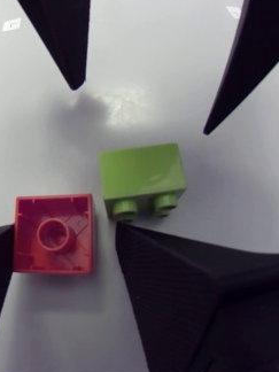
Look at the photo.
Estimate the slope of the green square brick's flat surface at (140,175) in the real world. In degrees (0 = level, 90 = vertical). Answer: 1°
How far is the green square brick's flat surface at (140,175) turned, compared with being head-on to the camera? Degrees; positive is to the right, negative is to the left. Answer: 5
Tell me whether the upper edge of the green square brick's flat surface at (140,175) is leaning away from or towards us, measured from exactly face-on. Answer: away from us
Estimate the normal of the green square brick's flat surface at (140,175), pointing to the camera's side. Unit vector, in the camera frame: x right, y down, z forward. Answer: (0.08, -0.29, -0.95)
